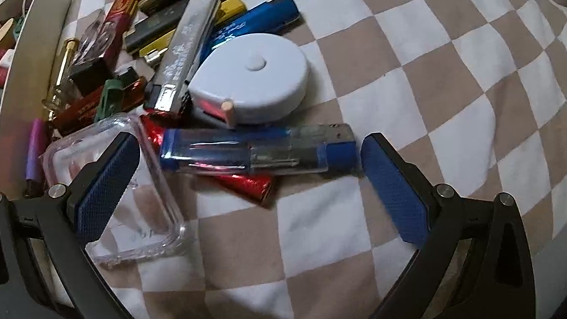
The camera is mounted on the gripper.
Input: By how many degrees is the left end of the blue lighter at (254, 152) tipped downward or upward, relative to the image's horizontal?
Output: Down by 1°.
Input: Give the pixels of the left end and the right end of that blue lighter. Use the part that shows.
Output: (149, 150) and (358, 144)
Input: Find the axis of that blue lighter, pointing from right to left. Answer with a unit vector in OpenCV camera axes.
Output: (-1.00, 0.04, -0.01)
